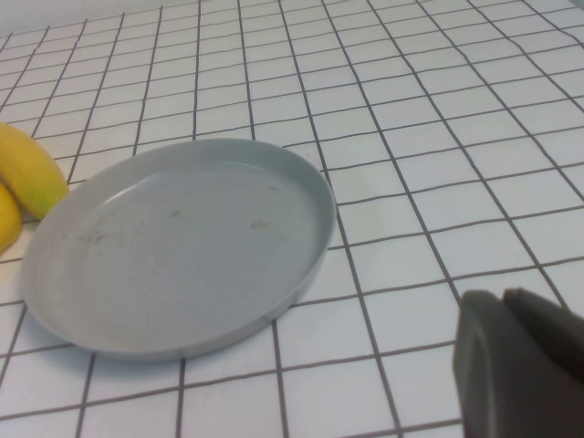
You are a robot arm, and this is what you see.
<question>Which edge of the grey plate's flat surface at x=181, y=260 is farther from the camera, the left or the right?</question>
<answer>Left</answer>
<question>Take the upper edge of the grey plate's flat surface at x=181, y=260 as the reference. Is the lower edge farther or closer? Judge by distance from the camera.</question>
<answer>Closer</answer>
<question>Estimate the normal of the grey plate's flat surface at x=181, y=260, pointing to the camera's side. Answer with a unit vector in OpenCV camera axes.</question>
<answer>(-0.13, -0.75, -0.65)</answer>
